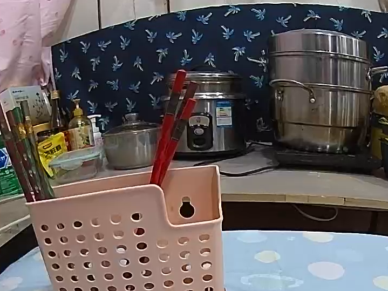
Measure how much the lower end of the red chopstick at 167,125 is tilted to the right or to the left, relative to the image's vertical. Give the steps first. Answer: Ends: lower 153,182; upper 182,69
Result: to the left by 15 deg
